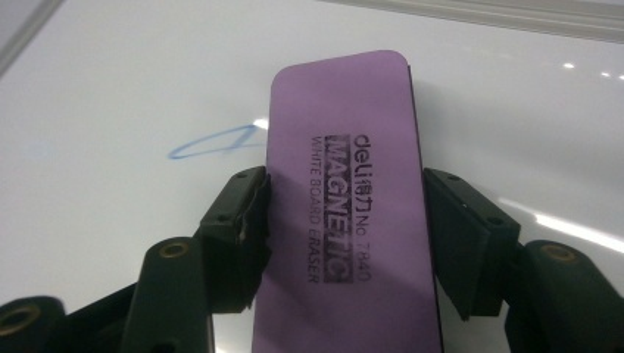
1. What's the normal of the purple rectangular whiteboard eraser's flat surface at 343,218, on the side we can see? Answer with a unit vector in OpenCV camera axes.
[-0.25, -0.31, -0.92]
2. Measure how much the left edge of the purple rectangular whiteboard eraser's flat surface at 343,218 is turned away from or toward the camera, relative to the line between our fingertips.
15 degrees away
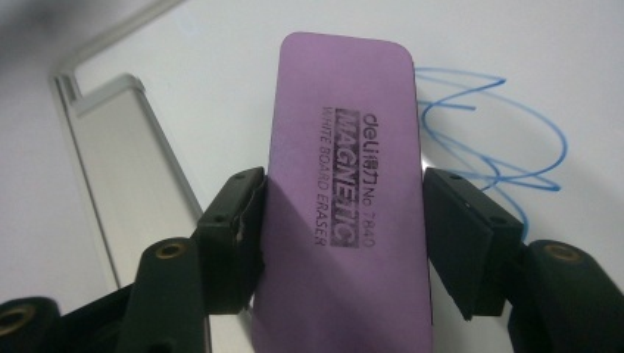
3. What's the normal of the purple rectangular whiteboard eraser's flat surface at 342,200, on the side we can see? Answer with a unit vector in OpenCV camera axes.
[0.03, -0.30, -0.95]
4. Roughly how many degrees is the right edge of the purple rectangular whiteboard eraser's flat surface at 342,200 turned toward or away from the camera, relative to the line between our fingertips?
1 degree away
